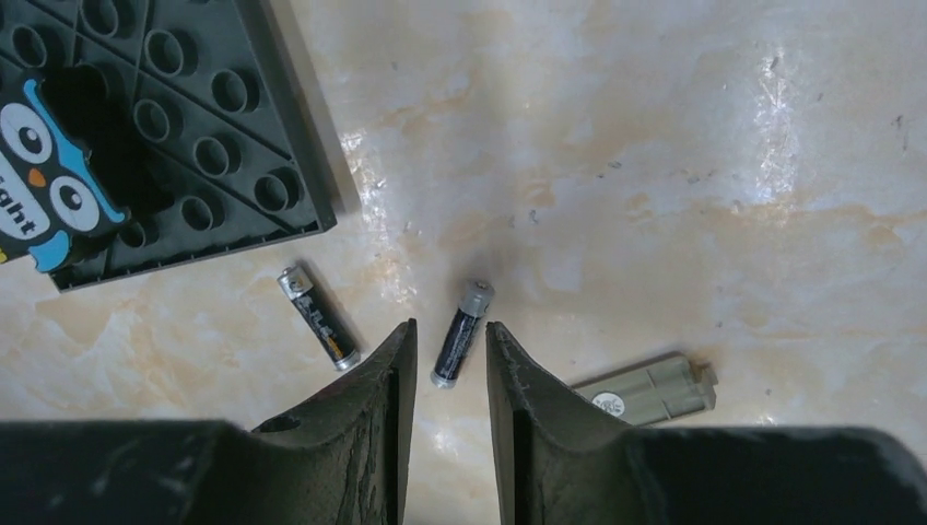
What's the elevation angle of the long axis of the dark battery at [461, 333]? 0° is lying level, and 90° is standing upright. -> 7°
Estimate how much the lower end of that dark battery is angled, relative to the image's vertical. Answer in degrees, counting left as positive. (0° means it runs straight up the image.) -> 21
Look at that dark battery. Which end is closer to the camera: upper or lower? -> Upper
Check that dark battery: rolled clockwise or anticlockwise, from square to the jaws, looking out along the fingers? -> Clockwise
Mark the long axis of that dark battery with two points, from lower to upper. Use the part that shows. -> [440, 388] and [482, 281]
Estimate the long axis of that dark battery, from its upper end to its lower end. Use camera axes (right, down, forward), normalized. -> [-0.33, 0.89, 0.31]
